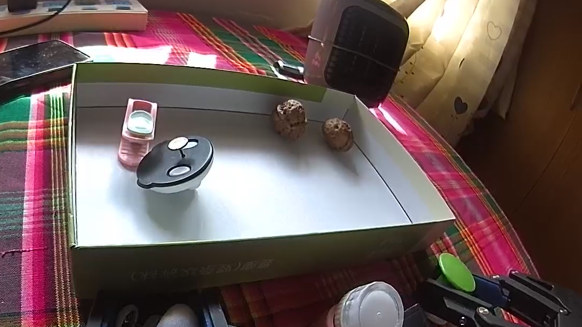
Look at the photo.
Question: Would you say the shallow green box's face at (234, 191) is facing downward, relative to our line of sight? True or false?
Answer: False

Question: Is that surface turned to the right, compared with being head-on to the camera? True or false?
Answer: True

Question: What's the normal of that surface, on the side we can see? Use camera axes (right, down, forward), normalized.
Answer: [0.42, -0.74, -0.53]

